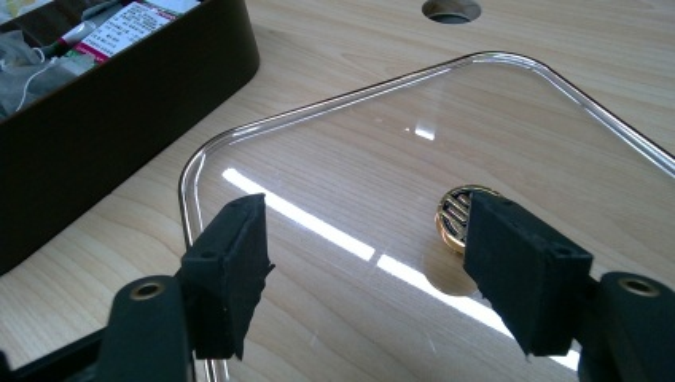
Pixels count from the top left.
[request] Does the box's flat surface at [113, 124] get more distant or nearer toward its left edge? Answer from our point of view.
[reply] Nearer.
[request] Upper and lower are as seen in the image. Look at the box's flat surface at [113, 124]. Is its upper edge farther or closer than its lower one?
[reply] Closer.
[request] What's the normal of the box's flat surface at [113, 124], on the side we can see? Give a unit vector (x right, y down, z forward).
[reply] x=0.82, y=0.43, z=-0.38
